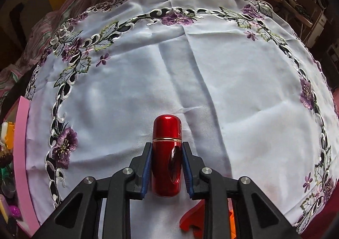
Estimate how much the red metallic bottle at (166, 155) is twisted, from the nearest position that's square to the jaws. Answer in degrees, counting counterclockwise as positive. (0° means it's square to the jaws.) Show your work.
Ends: upper (167, 114); lower (165, 196)
Axis, lower to upper (right, down, forward): x=0.02, y=-0.96, z=0.29
Fingers: x=-0.02, y=-0.31, z=0.95
Result: -2
